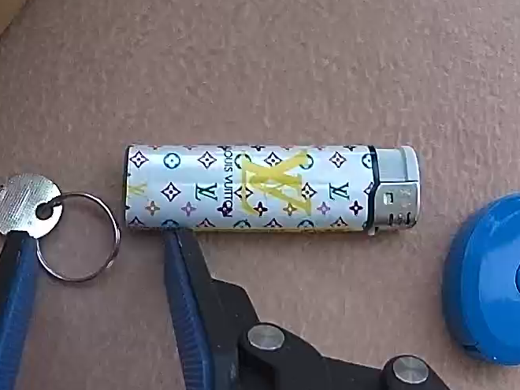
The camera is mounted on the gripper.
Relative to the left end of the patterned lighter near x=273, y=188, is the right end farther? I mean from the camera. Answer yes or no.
Yes.
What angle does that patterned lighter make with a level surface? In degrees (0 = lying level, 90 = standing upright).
0°.
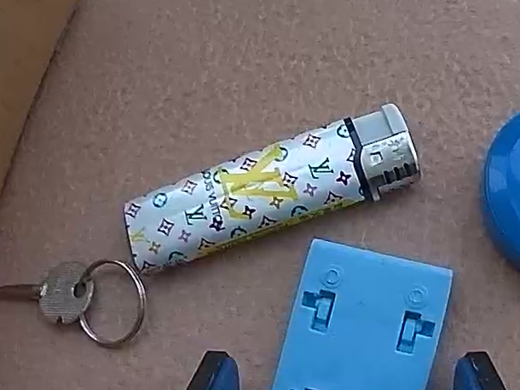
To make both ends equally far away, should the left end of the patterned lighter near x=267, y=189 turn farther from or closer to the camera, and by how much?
Turn it closer to the camera by 7°.
